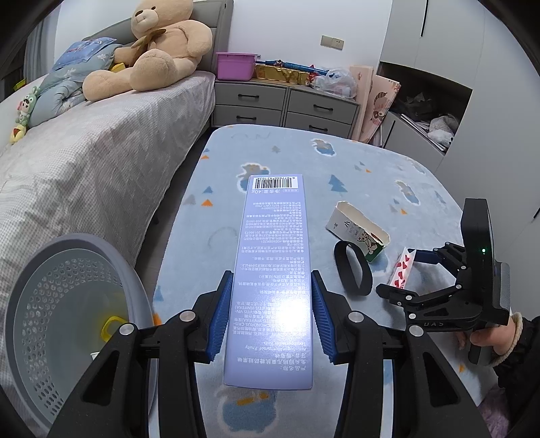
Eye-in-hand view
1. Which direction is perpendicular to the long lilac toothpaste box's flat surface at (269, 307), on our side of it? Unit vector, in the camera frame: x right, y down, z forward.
[-0.04, -0.63, -0.78]
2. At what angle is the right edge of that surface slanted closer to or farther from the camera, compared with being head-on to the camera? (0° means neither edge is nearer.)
closer to the camera by 3 degrees
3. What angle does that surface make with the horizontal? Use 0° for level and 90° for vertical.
11 degrees
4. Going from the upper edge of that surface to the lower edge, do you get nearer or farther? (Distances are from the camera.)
nearer
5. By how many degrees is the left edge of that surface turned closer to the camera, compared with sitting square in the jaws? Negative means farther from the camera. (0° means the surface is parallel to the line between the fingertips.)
-3
